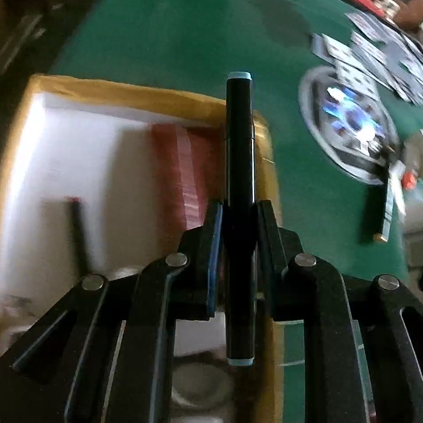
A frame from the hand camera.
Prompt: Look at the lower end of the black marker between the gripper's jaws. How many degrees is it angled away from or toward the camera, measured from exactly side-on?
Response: toward by 2 degrees

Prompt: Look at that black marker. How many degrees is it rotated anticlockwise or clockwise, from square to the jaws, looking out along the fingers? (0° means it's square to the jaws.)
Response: 0 degrees

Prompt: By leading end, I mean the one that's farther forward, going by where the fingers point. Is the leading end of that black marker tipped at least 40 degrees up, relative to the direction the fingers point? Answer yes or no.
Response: yes

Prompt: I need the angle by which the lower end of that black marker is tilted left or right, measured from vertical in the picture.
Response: 0 degrees

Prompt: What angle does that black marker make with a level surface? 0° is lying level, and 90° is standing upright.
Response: 11 degrees

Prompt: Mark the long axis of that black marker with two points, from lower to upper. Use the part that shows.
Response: column 239, row 365 and column 239, row 72

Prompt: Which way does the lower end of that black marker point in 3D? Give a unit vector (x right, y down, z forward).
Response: x=-0.02, y=1.00, z=-0.05

